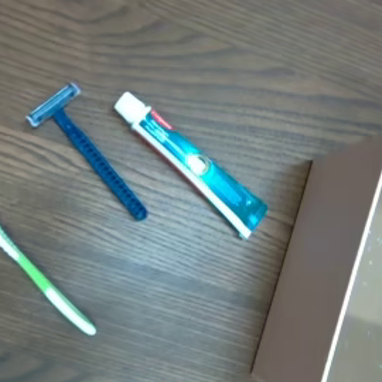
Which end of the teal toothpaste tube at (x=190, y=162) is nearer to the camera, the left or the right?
The left end.
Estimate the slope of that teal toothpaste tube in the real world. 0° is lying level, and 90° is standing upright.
5 degrees.
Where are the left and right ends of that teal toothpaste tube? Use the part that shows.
(x=120, y=97) and (x=258, y=226)
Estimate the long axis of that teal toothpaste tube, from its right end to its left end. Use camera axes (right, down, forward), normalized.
x=-0.73, y=-0.66, z=-0.18
